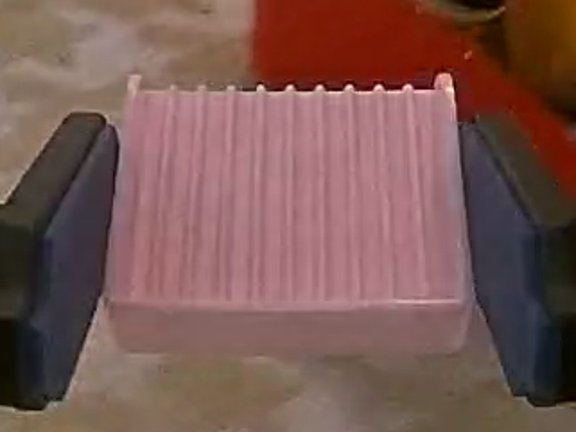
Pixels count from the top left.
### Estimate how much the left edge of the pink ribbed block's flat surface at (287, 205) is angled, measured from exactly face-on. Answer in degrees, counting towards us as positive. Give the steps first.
Normal (right, down, forward): x=-0.08, y=-0.54, z=-0.83
Result: -6

